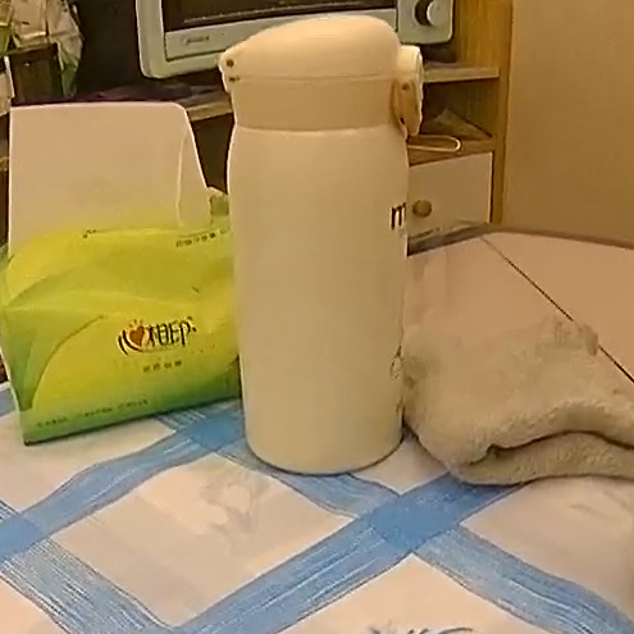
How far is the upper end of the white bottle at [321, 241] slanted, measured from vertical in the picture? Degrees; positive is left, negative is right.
0
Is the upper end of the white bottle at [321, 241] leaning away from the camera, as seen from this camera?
No
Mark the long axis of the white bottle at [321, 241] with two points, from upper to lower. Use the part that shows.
[323, 14] and [322, 473]
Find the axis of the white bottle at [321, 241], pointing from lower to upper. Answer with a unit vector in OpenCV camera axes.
[-0.01, -0.93, -0.37]
